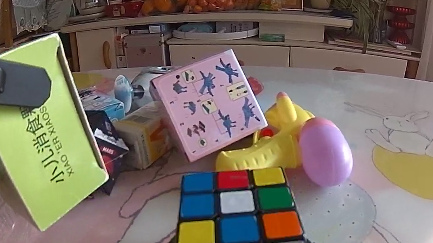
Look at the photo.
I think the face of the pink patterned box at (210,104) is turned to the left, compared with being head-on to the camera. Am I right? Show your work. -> Normal (right, down, forward): x=0.27, y=-0.14, z=-0.95
Result: No.
